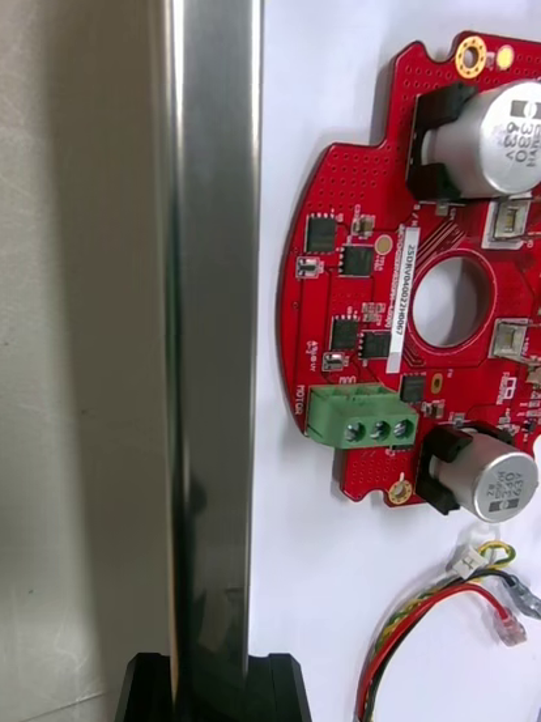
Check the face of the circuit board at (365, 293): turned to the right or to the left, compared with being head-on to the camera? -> To the right.
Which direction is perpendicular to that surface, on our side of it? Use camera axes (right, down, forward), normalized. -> (0.34, 0.20, -0.92)
